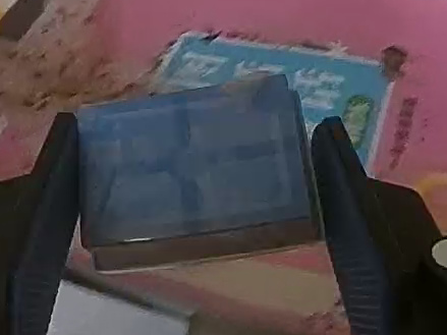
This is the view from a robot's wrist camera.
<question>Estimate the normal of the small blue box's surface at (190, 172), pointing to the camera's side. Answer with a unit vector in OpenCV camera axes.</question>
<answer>[-0.14, -0.23, -0.96]</answer>
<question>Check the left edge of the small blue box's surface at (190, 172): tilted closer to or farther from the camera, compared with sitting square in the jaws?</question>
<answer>farther</answer>
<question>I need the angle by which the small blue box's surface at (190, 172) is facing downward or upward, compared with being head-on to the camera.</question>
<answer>up by 13 degrees</answer>
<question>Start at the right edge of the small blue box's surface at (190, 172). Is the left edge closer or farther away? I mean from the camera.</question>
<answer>farther away</answer>
